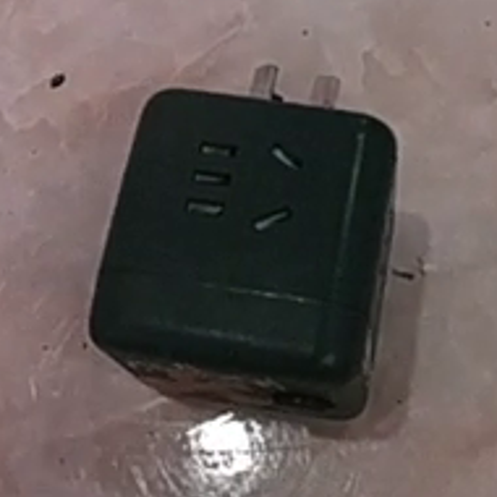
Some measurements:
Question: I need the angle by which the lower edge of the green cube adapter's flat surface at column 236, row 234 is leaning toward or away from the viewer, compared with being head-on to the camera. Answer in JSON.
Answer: {"direction": "toward", "degrees": 19}

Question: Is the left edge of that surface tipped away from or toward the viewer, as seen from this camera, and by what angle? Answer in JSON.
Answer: {"direction": "away", "degrees": 9}

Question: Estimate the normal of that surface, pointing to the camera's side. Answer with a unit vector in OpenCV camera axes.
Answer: x=-0.14, y=-0.31, z=-0.94

